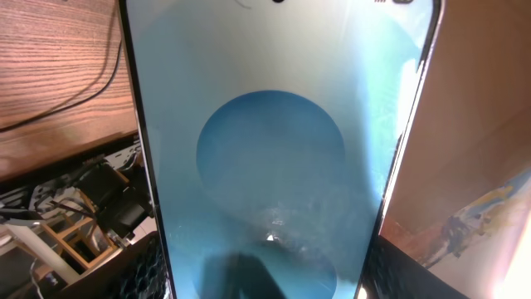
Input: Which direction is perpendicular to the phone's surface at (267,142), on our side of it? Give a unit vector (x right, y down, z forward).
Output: [-0.04, 0.42, -0.91]
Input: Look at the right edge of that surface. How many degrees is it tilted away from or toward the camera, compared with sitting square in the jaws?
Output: toward by 2 degrees
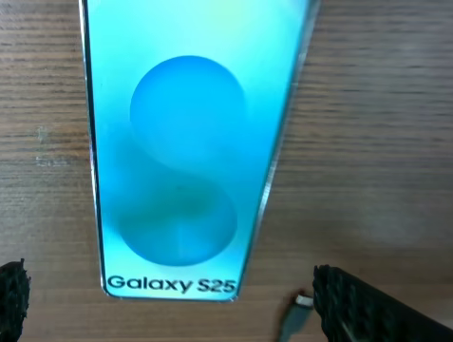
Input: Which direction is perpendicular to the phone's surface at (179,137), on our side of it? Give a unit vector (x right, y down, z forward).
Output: [0.17, 0.50, -0.85]
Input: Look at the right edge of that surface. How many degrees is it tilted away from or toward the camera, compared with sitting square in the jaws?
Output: away by 2 degrees
